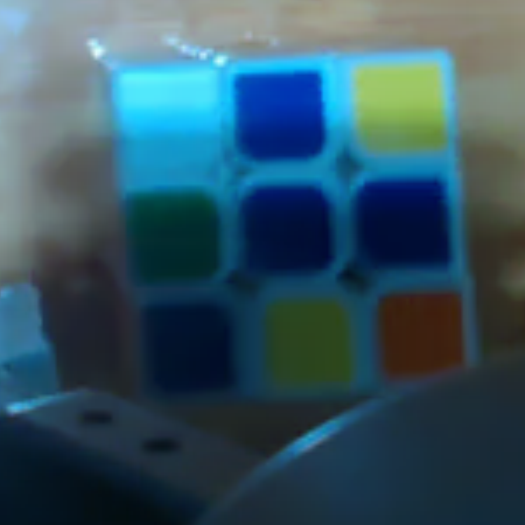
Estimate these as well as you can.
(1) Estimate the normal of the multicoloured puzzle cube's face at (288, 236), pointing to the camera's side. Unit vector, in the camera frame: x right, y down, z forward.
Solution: x=0.16, y=0.19, z=-0.97
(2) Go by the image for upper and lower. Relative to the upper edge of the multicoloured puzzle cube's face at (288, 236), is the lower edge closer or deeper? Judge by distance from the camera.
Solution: deeper
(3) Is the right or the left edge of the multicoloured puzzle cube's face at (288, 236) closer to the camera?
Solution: the left edge
